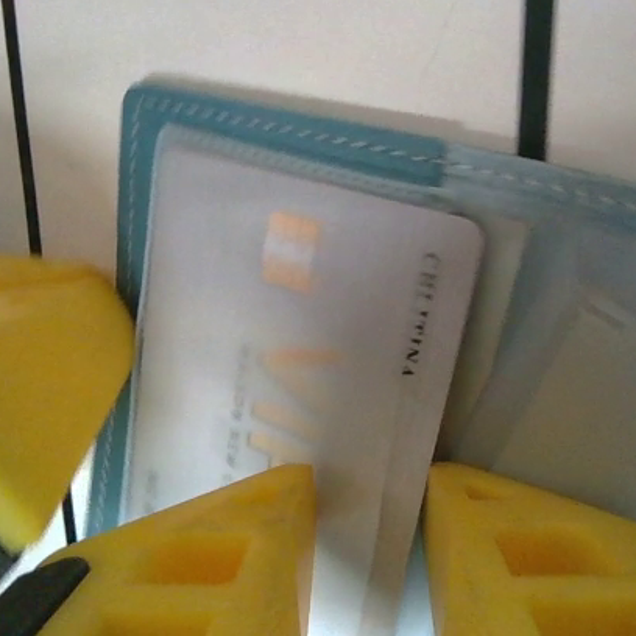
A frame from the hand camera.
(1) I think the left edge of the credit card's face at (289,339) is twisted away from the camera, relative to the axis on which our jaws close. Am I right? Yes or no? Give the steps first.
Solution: Normal (right, down, forward): (-0.51, 0.21, -0.83)
Line between the fingertips: (1.00, -0.02, -0.07)
Result: Yes
